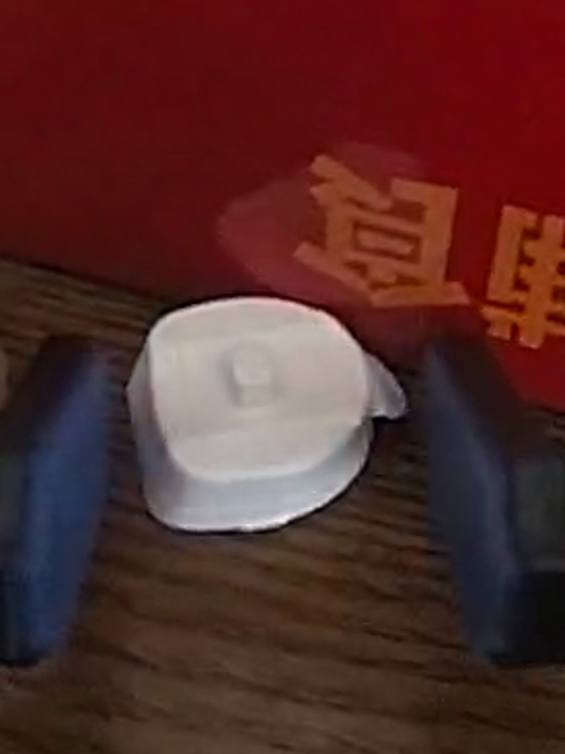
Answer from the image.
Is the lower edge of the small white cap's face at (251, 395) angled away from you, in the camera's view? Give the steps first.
Normal (right, down, forward): (-0.02, -0.58, -0.82)
Result: no

